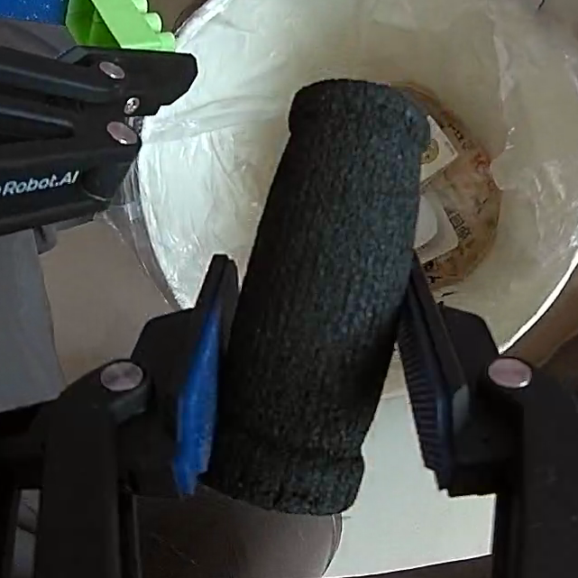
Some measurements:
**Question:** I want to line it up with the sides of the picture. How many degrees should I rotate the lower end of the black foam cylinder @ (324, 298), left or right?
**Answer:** Turn it 14 degrees right

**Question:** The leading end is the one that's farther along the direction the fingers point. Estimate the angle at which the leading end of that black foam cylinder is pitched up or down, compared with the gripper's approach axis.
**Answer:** 51 degrees up

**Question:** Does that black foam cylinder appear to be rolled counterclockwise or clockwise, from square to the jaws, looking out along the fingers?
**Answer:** Clockwise

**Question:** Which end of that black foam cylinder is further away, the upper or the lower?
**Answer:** Upper

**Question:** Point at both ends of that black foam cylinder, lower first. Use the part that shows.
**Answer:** (270, 509) and (373, 83)

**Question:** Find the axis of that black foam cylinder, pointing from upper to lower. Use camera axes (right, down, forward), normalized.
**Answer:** [-0.24, 0.96, -0.14]

